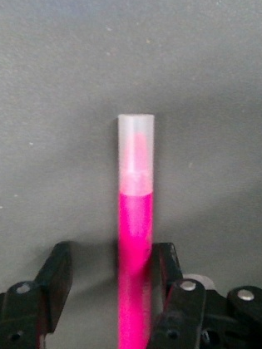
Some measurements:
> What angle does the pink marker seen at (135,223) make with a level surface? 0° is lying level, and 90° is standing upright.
1 degree
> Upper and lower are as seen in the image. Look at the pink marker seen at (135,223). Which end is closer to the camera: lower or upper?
upper
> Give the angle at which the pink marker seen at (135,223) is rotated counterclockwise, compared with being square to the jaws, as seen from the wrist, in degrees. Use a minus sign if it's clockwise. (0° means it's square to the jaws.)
-2
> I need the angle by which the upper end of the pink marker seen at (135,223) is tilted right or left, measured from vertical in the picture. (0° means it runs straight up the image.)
1 degree right
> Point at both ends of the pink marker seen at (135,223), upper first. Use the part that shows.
(137,114) and (132,348)
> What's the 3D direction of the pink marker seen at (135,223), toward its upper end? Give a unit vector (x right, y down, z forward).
x=0.02, y=-0.98, z=-0.22
